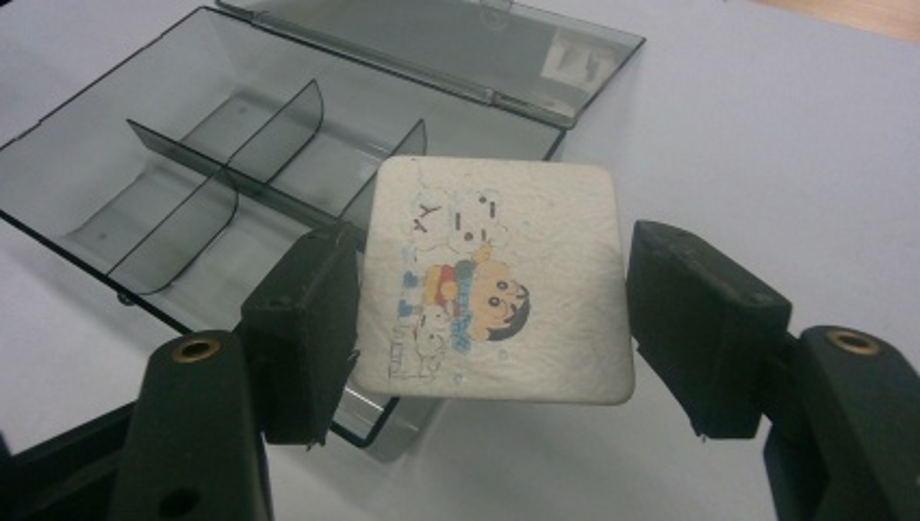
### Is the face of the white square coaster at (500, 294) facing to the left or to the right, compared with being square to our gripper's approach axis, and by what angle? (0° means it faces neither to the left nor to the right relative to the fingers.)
To the right by 2 degrees

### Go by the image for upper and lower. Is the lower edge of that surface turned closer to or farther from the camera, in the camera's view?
Closer to the camera

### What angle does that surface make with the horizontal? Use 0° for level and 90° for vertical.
11 degrees

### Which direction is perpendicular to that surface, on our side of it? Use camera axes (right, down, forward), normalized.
[0.03, -0.36, -0.93]

